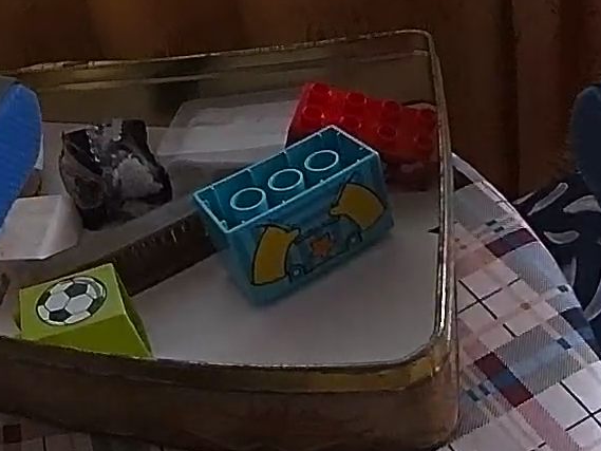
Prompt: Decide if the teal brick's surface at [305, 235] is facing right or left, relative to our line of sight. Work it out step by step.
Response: Normal (right, down, forward): (0.45, 0.49, -0.74)
Result: Right

